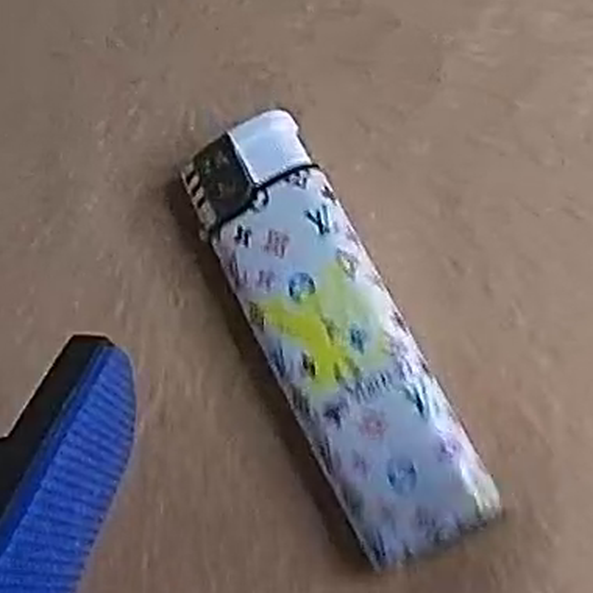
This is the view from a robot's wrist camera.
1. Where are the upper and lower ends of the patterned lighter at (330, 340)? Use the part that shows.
(222, 132) and (444, 544)
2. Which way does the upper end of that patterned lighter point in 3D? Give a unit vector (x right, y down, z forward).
(-0.43, -0.83, 0.36)
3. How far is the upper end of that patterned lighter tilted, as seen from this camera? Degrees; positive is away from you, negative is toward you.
19
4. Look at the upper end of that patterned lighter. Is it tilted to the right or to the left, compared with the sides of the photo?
To the left
